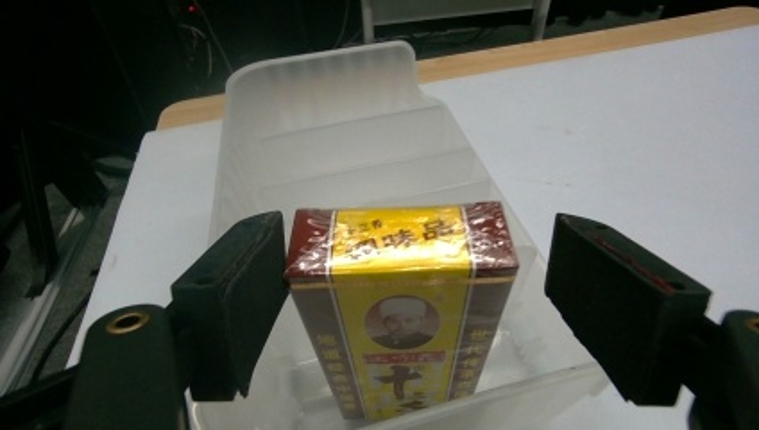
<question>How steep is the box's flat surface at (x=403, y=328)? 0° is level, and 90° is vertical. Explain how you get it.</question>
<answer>Normal (right, down, forward): [0.00, 0.70, -0.71]
Up: [-0.06, -0.68, -0.73]
Result: 88 degrees</answer>
